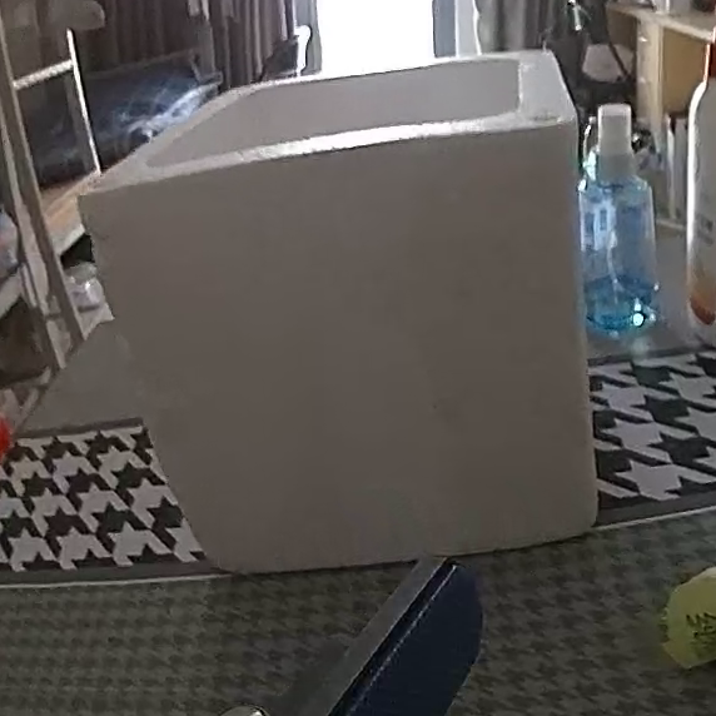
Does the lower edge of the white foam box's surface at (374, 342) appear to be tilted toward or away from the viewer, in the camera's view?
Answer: Away from the viewer.
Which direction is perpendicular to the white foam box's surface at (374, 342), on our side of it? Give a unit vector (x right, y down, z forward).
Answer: (-0.14, 0.49, -0.86)
